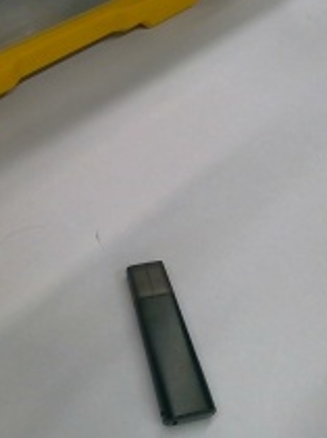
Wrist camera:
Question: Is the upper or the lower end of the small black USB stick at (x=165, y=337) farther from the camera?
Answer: The upper end.

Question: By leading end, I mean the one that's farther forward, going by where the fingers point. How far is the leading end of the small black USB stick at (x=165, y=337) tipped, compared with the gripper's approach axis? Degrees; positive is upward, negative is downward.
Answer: 32

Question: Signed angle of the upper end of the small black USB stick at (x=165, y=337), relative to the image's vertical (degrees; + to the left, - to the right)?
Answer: 18

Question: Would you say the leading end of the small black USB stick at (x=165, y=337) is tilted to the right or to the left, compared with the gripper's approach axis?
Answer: To the left.

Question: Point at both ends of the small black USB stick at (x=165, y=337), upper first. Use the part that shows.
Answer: (x=142, y=263) and (x=192, y=420)

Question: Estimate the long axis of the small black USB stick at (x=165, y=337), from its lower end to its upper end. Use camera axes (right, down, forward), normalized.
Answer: (-0.29, -0.78, 0.55)

